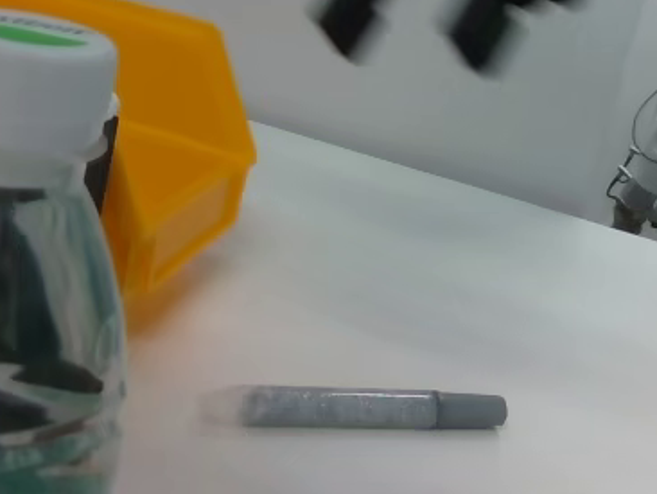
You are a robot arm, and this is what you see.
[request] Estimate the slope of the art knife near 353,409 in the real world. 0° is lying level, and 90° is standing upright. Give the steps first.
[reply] Ends: right 506,413; left 201,406
Axis, left to right (right, down, forward): (0.93, 0.07, 0.35)
Up: (0.22, -0.91, -0.35)
Result: 1 degree
